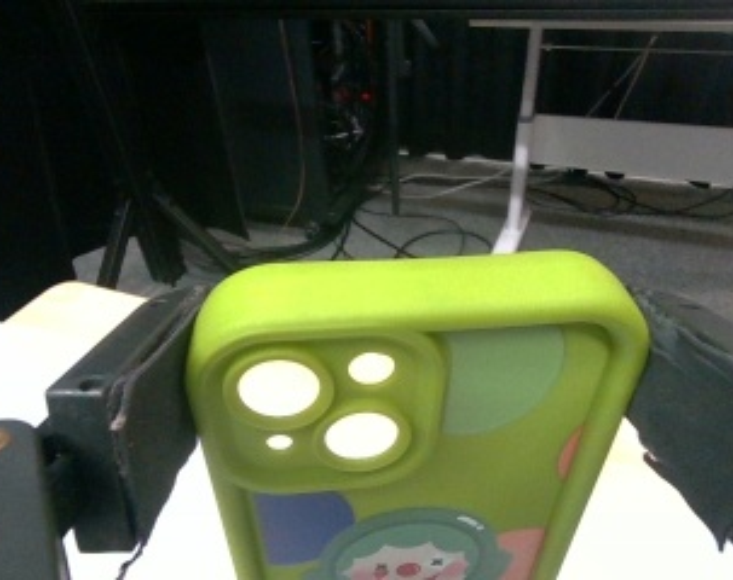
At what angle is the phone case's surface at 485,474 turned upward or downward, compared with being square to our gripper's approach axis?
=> 12 degrees downward
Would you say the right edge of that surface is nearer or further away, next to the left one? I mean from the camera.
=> further away
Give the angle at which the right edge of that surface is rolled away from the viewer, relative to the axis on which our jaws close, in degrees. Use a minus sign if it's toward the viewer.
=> 5
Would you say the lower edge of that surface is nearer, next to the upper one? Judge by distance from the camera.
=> no
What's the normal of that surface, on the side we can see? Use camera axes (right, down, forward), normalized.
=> [0.11, 0.49, -0.86]
